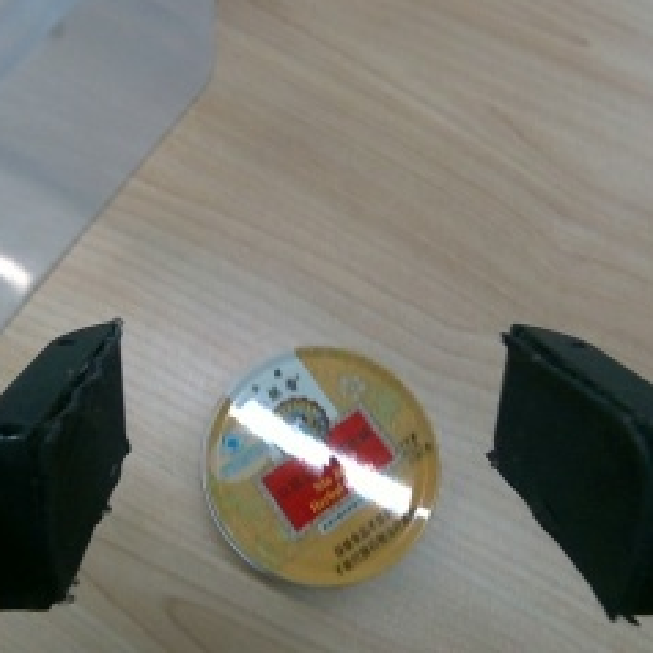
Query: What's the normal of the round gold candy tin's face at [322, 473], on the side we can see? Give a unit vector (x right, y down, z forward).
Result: (0.13, -0.35, -0.93)
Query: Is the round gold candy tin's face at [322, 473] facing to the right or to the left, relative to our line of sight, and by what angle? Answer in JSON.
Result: {"direction": "right", "degrees": 7}
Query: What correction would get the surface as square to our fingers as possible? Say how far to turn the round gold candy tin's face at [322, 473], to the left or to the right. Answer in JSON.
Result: {"turn": "left", "degrees": 1}
